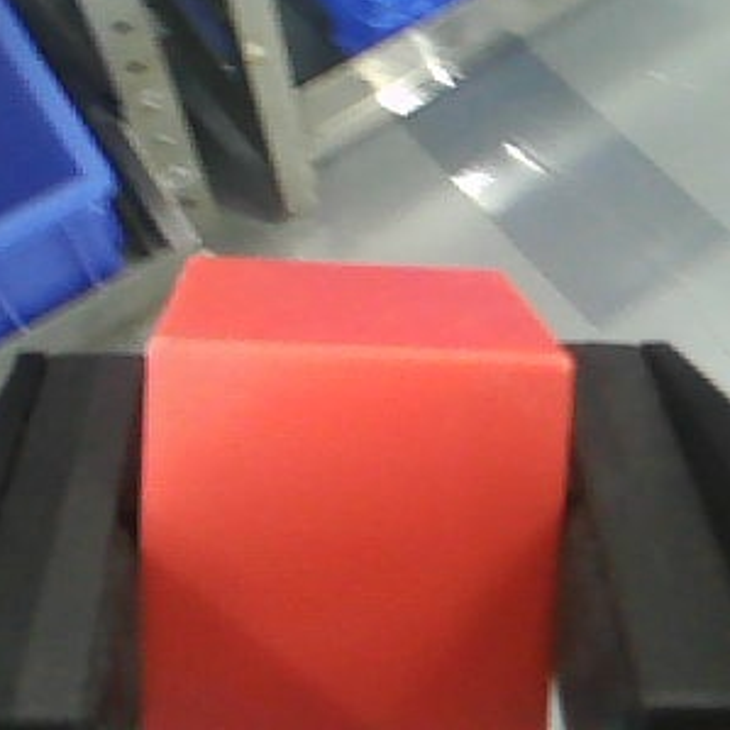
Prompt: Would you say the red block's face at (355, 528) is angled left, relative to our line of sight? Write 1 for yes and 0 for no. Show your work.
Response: Normal (right, down, forward): x=0.13, y=0.39, z=-0.91
Result: 0

